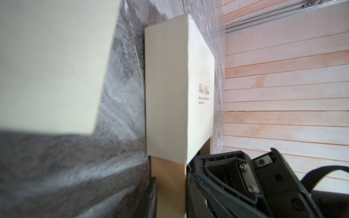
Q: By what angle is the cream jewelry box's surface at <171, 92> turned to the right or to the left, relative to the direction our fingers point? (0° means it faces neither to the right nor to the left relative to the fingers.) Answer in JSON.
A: {"direction": "left", "degrees": 30}
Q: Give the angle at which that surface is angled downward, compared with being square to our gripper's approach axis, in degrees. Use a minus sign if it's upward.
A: -25
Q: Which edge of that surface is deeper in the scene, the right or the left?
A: Left.
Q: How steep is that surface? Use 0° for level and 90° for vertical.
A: 89°.
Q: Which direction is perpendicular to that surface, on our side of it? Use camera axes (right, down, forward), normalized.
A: (-0.44, 0.02, -0.90)
